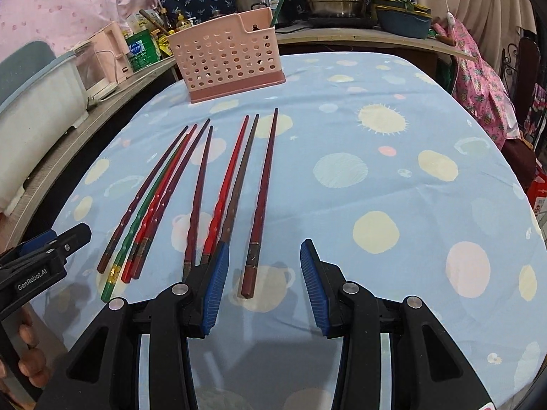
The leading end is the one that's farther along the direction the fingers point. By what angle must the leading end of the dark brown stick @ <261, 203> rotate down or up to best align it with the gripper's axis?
Turn it down by 34°
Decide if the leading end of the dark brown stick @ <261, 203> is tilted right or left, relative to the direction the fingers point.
Right
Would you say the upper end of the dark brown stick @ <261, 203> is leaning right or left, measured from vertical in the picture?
Right
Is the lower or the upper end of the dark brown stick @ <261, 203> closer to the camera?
Lower
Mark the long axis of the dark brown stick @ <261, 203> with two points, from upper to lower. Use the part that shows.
<276, 108> and <246, 298>
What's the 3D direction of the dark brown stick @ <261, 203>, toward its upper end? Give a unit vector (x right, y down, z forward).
x=0.09, y=-0.79, z=0.61
